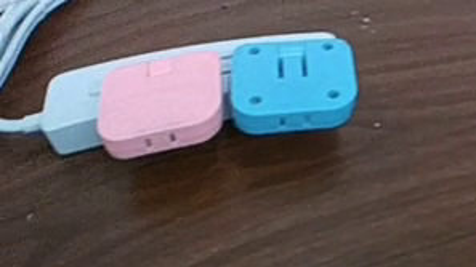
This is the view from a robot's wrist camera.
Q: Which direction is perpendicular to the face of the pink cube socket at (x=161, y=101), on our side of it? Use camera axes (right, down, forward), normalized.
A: (-0.08, -0.62, -0.78)
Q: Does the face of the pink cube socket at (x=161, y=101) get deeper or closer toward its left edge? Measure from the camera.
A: deeper
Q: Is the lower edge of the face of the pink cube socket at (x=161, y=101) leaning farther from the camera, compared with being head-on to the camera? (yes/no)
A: no
